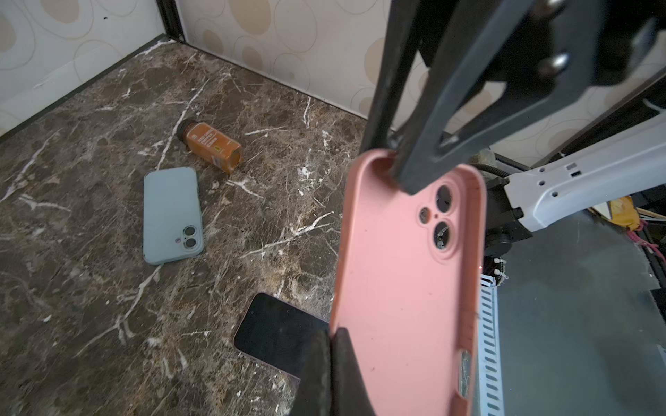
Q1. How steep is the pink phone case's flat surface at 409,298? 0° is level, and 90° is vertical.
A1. 32°

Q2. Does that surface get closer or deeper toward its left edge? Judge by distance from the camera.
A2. Closer

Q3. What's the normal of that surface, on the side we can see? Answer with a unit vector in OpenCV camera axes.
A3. (0.37, 0.02, -0.93)

